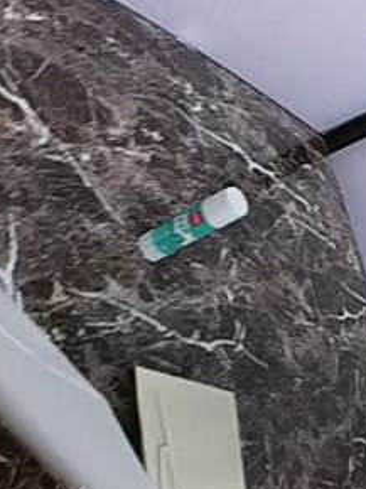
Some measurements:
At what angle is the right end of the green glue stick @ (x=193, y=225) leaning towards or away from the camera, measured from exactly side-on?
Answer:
31 deg towards the camera
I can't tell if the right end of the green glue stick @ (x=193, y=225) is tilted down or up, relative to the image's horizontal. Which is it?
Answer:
up
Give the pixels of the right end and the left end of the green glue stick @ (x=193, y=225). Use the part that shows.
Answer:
(x=245, y=198) and (x=142, y=253)
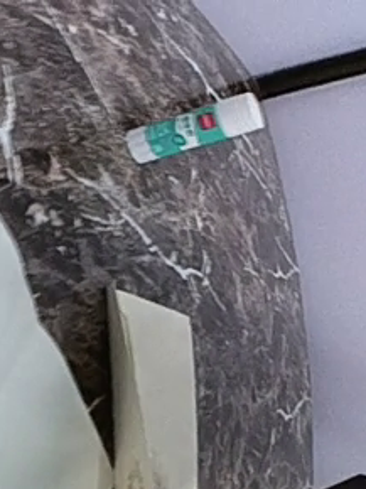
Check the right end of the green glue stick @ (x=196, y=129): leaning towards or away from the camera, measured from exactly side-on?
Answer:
towards the camera
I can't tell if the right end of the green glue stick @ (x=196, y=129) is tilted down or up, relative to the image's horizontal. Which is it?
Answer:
up
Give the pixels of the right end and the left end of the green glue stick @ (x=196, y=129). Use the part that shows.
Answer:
(x=262, y=110) and (x=130, y=150)
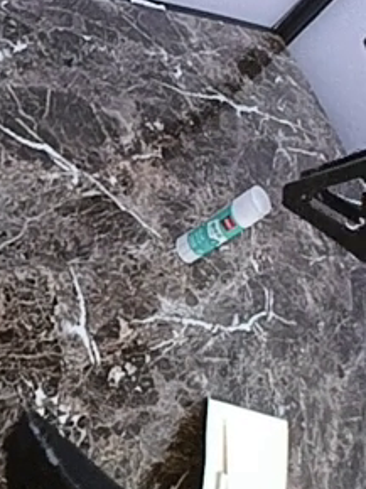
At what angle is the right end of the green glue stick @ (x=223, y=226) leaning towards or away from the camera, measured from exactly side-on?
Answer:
31 deg towards the camera
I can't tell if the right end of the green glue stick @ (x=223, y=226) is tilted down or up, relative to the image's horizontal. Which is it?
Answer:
up
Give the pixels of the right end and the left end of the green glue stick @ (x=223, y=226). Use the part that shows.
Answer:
(x=267, y=195) and (x=179, y=256)
